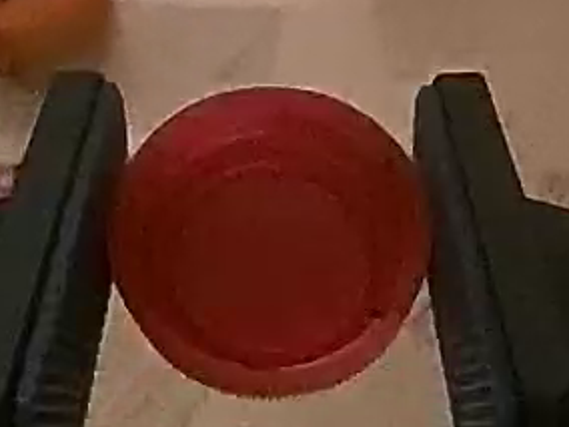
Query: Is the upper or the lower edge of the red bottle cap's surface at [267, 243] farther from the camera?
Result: upper
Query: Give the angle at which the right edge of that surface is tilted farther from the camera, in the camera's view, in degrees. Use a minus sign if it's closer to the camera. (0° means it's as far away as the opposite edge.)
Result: -2
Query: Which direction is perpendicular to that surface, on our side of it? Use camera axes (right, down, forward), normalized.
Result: x=-0.01, y=-0.18, z=-0.98
